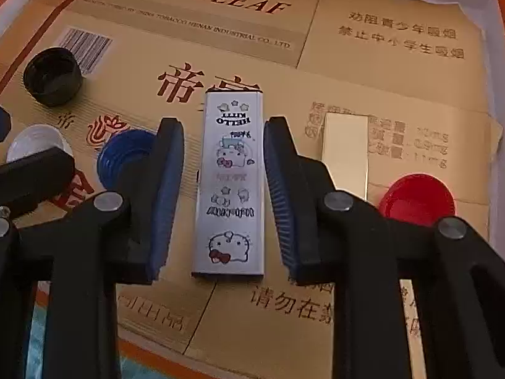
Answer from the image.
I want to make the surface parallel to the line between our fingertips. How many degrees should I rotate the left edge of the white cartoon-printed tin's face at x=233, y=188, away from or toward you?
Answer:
Turn it 5 degrees toward me.
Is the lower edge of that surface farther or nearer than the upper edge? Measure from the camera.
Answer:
Nearer.
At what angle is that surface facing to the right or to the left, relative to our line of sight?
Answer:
4 degrees left.
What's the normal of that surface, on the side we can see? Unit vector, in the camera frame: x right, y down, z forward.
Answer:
x=-0.02, y=-0.32, z=-0.95
